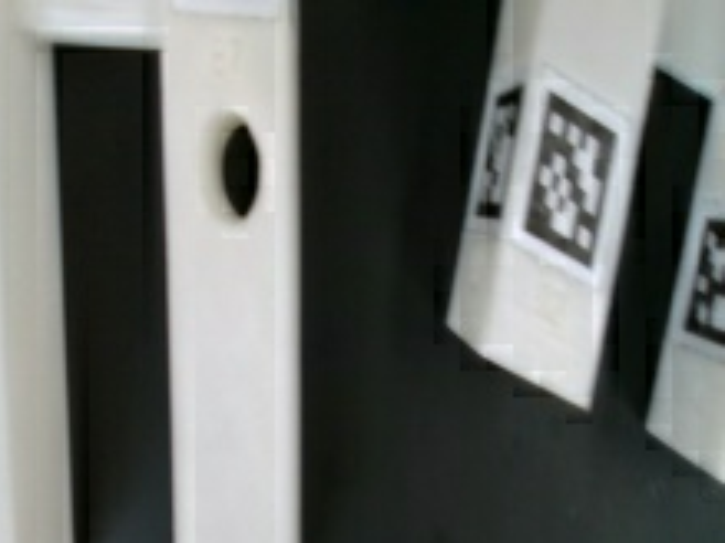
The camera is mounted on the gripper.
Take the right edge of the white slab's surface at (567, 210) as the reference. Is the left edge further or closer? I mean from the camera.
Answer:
Closer.
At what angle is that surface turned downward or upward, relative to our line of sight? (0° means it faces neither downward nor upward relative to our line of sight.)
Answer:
0 deg.
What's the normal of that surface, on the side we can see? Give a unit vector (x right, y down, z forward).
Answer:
x=0.10, y=0.05, z=-0.99
